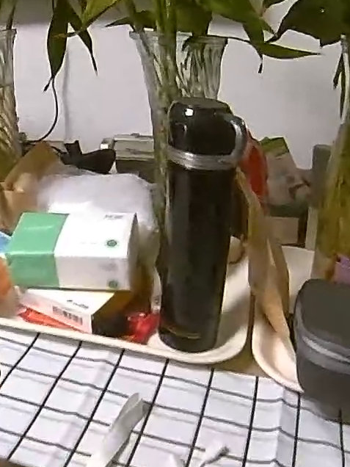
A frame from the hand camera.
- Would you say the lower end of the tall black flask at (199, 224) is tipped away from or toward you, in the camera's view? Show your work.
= Ends: lower (184, 351); upper (203, 98)
Axis, upper to lower (right, down, forward): x=-0.08, y=0.91, z=0.41
Result: away
